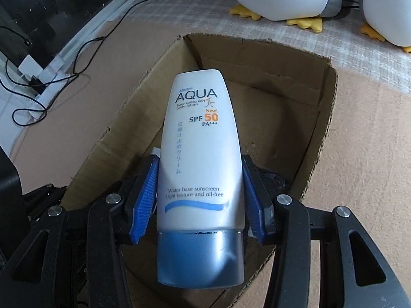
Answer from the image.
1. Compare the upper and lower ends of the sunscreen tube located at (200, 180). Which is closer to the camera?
Lower
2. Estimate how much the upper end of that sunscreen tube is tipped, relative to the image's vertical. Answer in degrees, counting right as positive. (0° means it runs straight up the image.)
1
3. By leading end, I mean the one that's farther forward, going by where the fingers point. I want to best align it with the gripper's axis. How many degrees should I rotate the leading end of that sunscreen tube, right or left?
Turn it 2 degrees left
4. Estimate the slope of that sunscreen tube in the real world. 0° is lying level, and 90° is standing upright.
6 degrees
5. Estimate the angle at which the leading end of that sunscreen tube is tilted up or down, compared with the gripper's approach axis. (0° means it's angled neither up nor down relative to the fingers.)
36 degrees up
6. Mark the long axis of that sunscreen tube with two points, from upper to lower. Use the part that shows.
(202, 69) and (198, 288)
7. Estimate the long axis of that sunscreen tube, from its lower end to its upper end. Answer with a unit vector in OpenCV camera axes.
[0.01, -0.90, 0.44]
